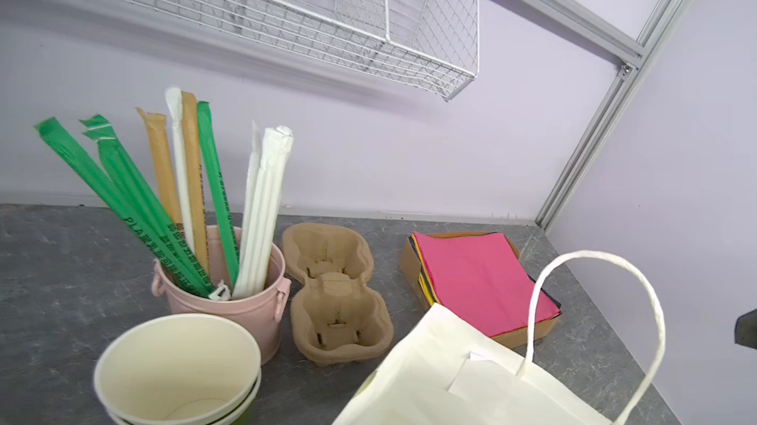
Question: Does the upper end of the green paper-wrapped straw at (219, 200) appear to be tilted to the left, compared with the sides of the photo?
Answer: Yep

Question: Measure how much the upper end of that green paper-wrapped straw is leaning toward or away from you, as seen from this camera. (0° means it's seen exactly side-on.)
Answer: Toward me by 8°

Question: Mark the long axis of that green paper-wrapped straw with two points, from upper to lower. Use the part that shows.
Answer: (198, 100) and (238, 288)

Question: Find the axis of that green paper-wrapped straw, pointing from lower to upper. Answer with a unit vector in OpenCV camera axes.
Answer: (-0.02, -0.99, -0.15)

